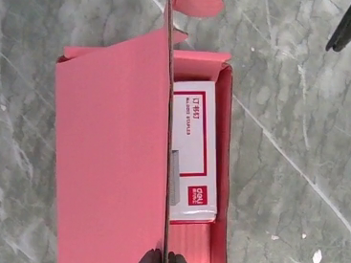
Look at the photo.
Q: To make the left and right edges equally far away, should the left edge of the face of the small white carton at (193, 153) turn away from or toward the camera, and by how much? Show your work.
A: Normal (right, down, forward): (0.08, 0.00, -1.00)
Result: turn it 7 degrees away from the camera
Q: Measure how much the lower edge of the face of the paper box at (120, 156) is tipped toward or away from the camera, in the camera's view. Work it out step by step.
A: Normal (right, down, forward): (-0.64, -0.09, -0.76)
Result: 3 degrees toward the camera
